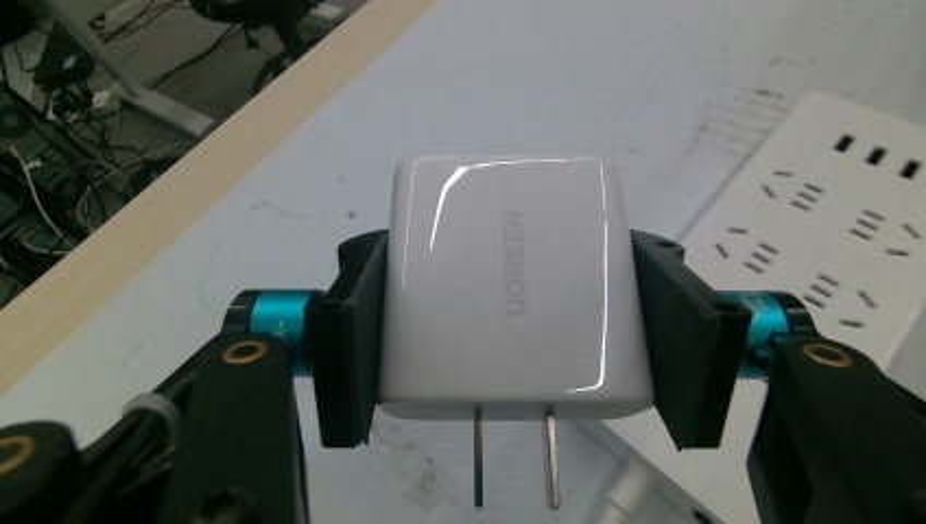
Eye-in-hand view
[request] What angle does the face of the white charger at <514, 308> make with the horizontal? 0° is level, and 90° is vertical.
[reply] 11°
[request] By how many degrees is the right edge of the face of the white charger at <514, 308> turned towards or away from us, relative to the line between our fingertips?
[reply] Towards by 3°
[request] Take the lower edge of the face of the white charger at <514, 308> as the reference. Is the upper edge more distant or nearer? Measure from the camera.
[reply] More distant
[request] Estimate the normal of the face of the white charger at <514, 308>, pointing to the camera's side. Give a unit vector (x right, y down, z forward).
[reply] x=-0.06, y=-0.37, z=-0.93
